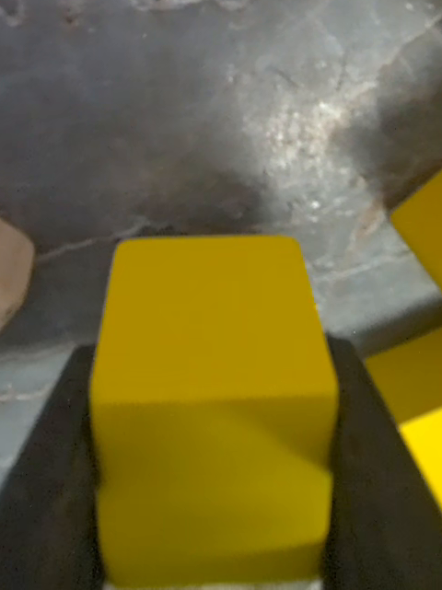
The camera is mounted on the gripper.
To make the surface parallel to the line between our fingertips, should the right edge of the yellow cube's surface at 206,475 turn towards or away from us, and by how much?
turn it towards us by 3 degrees
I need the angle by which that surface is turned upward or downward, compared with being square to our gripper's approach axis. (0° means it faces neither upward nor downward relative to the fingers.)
up by 12 degrees
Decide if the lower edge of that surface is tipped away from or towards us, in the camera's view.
away
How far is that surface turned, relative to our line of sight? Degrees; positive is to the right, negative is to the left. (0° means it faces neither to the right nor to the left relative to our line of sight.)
6
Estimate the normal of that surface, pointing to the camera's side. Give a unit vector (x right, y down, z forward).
(0.09, 0.59, -0.80)
